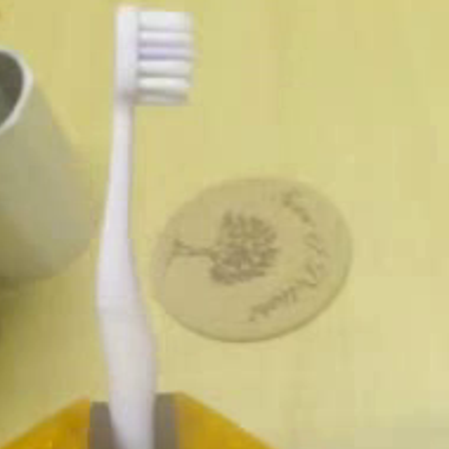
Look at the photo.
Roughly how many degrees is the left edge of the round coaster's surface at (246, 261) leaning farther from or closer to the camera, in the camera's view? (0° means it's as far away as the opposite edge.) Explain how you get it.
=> Normal (right, down, forward): (-0.15, -0.54, -0.83)
Result: 8° farther from the camera
